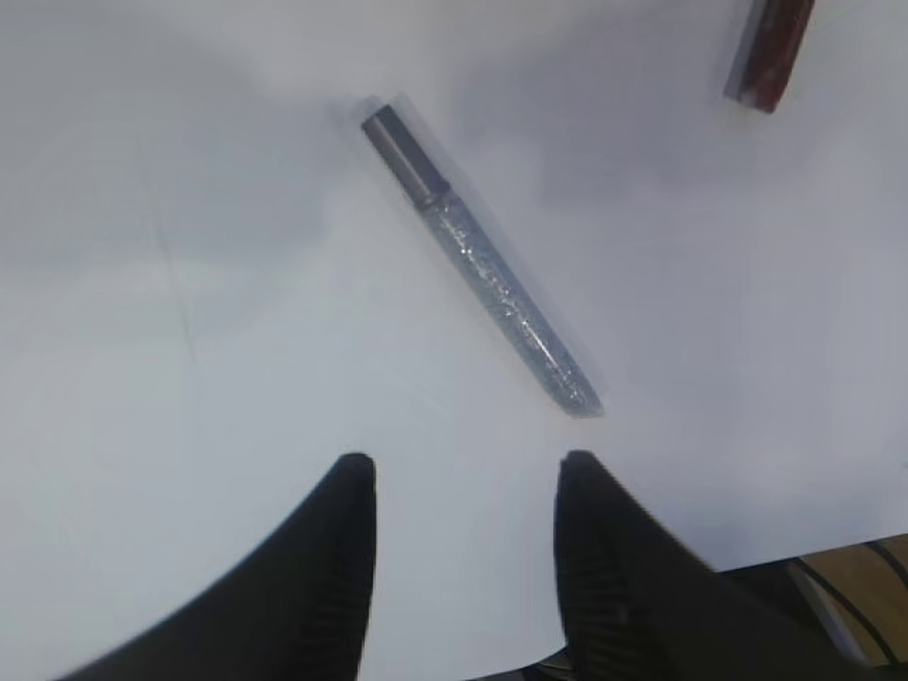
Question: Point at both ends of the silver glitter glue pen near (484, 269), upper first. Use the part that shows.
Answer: (373, 114) and (593, 421)

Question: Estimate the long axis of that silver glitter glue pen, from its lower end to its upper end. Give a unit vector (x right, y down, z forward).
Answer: [-0.57, -0.76, -0.31]

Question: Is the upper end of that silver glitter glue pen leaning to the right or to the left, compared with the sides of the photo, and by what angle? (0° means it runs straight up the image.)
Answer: 36° left

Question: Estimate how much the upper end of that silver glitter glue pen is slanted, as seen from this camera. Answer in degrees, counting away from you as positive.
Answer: -16

